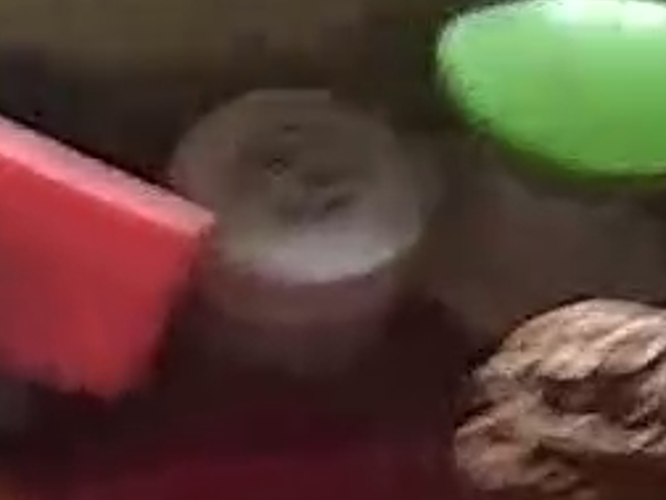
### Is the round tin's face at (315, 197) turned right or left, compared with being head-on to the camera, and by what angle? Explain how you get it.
Normal (right, down, forward): x=0.14, y=-0.62, z=-0.77
Result: 10 deg right

